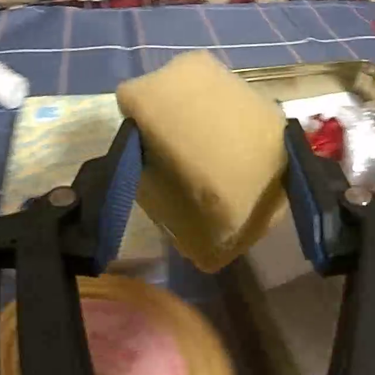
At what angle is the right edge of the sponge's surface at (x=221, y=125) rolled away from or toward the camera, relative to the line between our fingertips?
away by 3 degrees
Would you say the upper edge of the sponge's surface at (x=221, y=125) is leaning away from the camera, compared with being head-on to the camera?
yes
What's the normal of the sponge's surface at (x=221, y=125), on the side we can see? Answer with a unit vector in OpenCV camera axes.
(0.02, -0.46, -0.89)
